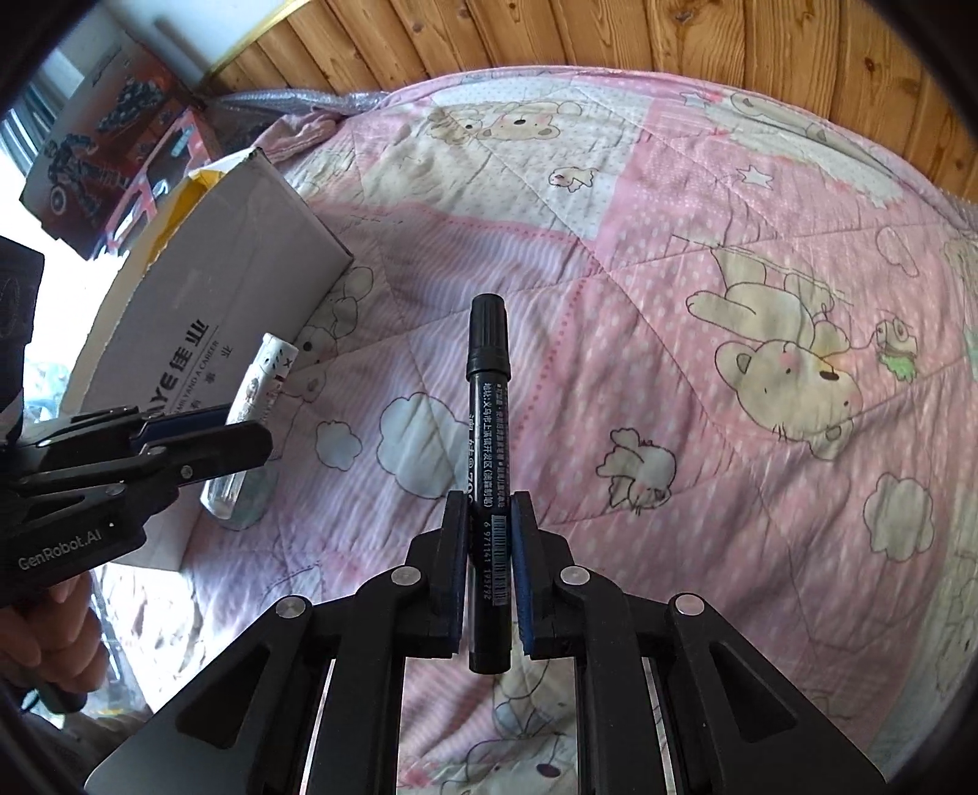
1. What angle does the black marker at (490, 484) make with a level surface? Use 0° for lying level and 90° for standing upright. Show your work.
Ends: lower (490, 673); upper (488, 293)
Axis, upper to lower (right, down, forward): [0.01, 0.93, -0.38]
Up: [-0.29, -0.36, -0.89]
Result: 0°
